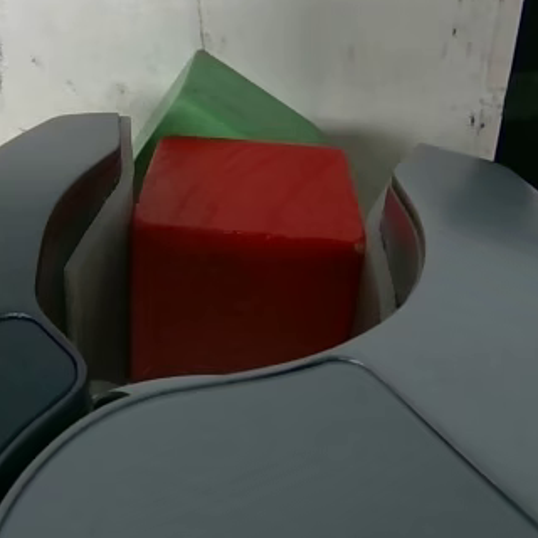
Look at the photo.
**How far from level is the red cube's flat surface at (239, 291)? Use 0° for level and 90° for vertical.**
4°.

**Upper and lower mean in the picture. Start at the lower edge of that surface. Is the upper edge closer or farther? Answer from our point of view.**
Closer.

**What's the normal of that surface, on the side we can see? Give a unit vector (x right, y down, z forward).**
[0.02, 0.48, -0.88]

